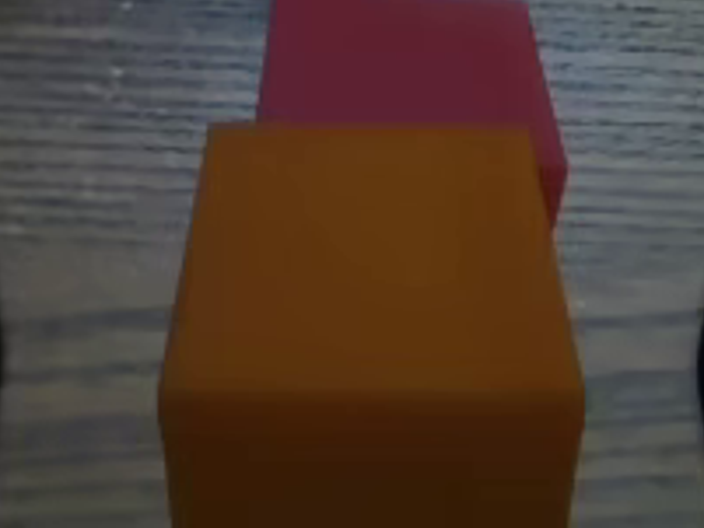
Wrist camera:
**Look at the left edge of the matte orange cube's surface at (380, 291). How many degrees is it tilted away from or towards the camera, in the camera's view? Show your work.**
Normal (right, down, forward): [0.01, -0.69, -0.73]
Result: Towards by 2 deg

